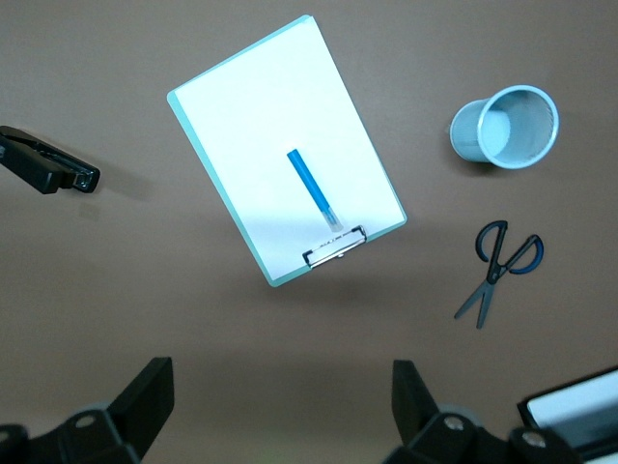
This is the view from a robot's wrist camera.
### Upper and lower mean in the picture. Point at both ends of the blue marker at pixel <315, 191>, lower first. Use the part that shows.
<338, 231> and <291, 151>

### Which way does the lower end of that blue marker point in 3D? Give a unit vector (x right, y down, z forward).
(0.51, 0.83, 0.21)

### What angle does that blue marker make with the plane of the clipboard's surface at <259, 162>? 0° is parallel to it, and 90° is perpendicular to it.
4 degrees

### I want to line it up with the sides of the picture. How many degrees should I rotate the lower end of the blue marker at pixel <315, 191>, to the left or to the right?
turn it to the left by 31 degrees

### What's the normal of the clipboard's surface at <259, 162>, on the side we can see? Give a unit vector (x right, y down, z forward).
(-0.04, 0.18, -0.98)

